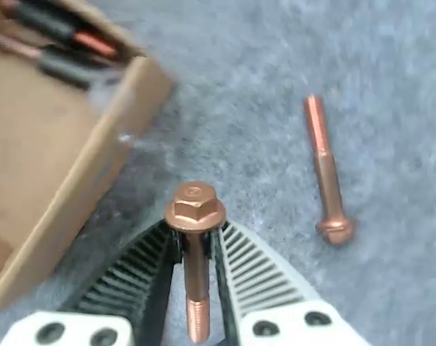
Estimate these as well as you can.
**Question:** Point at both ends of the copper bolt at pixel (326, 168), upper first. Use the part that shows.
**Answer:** (312, 94) and (340, 244)

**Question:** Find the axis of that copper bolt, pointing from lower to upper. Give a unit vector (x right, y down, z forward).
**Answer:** x=-0.19, y=-0.98, z=-0.04

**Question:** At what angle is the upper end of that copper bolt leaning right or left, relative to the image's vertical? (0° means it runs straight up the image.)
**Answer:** Left by 10 degrees

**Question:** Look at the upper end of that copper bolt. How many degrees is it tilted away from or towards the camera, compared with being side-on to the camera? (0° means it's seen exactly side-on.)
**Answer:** Towards the camera by 5 degrees

